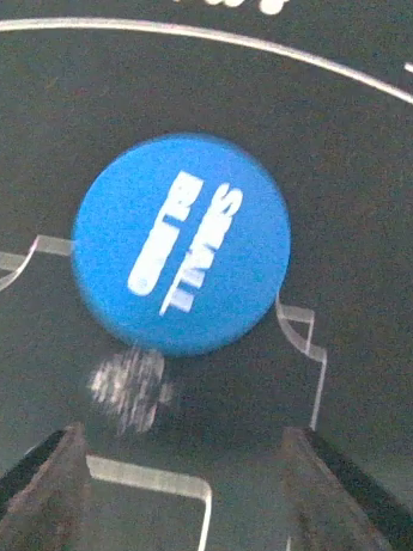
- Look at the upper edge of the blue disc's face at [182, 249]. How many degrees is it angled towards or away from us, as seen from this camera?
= 6° away
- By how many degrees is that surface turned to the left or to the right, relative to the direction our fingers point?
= 1° left
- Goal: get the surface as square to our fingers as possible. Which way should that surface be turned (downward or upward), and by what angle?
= turn it 27° down
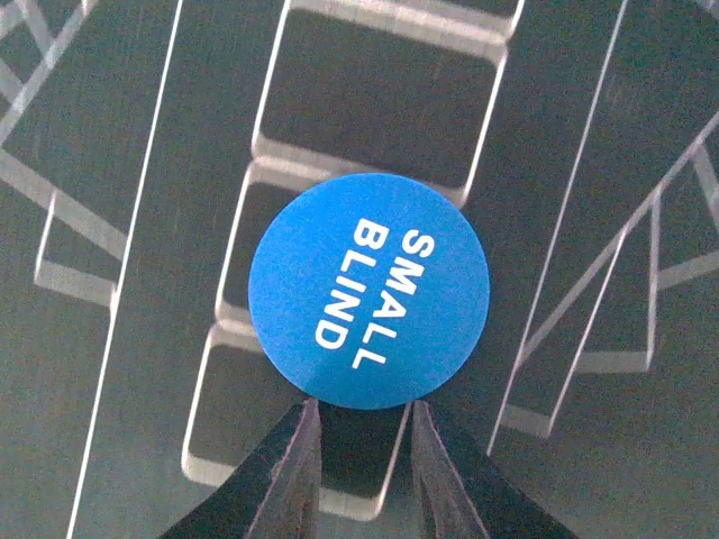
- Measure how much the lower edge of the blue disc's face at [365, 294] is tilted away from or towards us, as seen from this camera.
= 9° away
